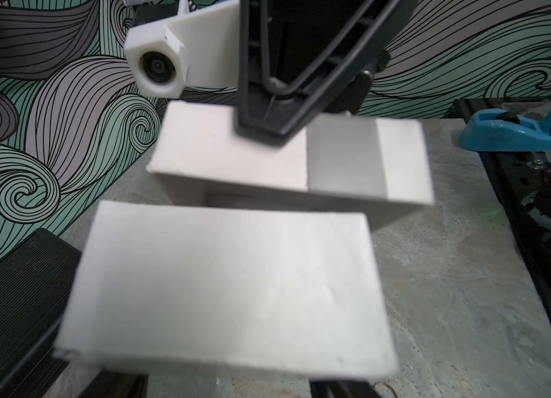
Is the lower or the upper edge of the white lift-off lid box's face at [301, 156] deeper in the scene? the upper edge
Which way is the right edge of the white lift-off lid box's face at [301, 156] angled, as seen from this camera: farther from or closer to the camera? farther from the camera
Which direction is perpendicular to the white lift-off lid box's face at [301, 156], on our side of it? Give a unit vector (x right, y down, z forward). x=0.19, y=-0.34, z=-0.92
